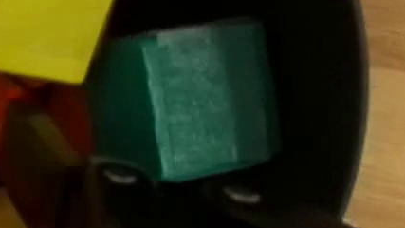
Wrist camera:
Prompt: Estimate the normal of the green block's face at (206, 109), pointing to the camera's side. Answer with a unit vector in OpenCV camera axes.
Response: [0.66, 0.11, -0.74]

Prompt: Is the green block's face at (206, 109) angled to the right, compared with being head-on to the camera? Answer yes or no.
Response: yes

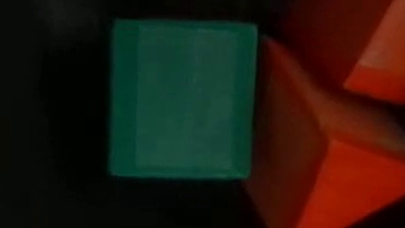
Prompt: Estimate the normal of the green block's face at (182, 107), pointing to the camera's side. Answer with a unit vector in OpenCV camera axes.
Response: [0.10, 0.12, -0.99]

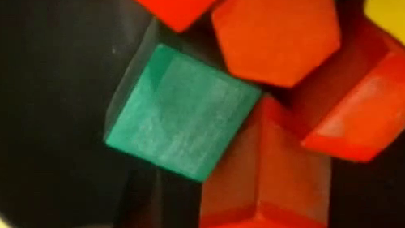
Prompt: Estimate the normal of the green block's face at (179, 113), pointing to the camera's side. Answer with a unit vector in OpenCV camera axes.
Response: [0.09, 0.49, -0.87]

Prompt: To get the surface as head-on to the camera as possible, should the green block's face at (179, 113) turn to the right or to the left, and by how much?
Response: turn it left by 4 degrees

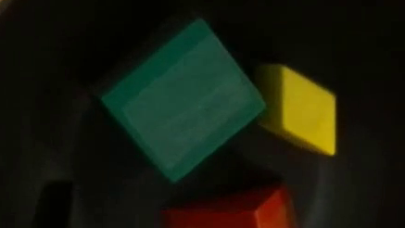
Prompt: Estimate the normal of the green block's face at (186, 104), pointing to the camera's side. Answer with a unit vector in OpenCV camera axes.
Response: [0.27, 0.13, -0.96]

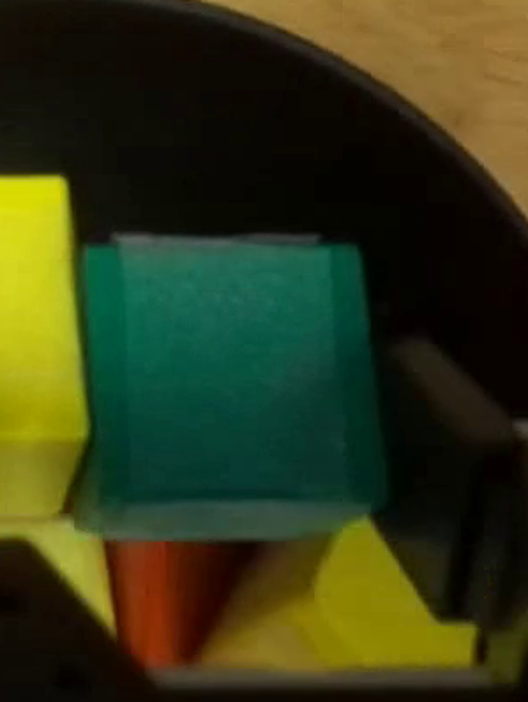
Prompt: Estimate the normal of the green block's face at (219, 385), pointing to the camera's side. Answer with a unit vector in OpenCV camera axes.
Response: [0.20, -0.33, -0.92]

